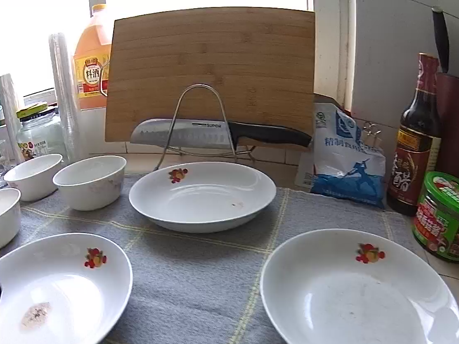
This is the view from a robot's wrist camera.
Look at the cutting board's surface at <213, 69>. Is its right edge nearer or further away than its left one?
nearer
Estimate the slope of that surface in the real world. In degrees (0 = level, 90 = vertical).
71°
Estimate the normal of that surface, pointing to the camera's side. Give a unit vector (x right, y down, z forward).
x=-0.17, y=0.04, z=-0.98
